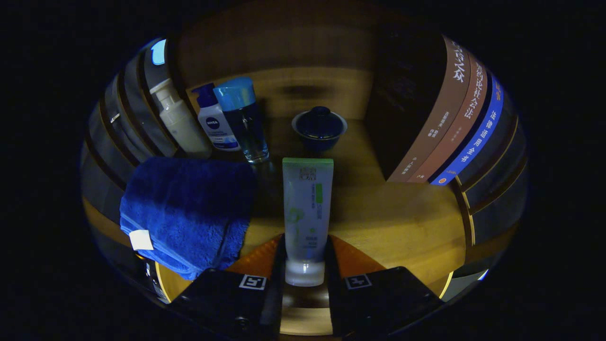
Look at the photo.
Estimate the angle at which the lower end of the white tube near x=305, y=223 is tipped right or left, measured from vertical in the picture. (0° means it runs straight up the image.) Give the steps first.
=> Ends: lower x=304, y=286; upper x=307, y=157
Result: 1 deg left
